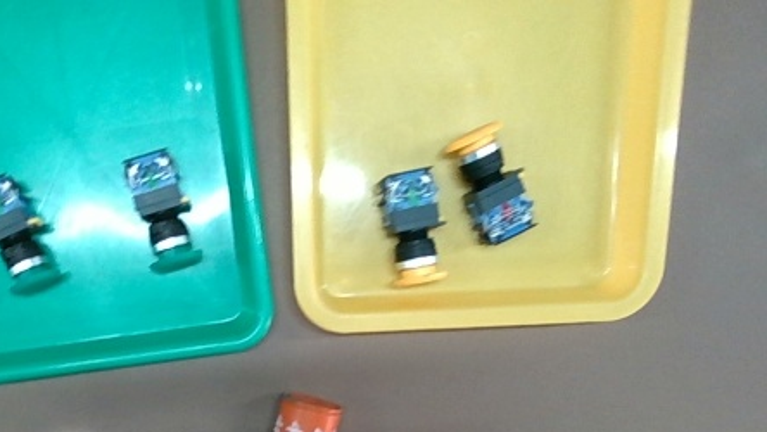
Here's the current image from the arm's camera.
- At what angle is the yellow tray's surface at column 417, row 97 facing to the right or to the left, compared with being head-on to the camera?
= 16° to the right
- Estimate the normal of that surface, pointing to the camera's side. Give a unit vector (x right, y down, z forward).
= x=0.23, y=-0.06, z=-0.97
